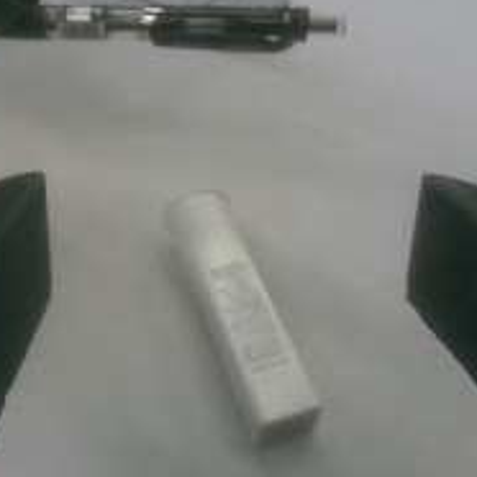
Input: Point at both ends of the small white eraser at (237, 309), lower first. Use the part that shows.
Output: (295, 436) and (186, 195)
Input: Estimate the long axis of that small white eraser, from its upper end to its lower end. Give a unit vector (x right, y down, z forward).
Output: [0.37, 0.74, -0.56]
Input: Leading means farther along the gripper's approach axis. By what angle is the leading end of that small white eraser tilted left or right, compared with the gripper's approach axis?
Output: Left by 19°.
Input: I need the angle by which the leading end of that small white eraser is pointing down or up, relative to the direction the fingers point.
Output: Up by 26°.
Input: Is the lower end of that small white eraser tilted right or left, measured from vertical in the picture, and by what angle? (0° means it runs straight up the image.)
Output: Right by 24°.
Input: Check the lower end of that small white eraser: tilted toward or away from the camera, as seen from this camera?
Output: Toward the camera.
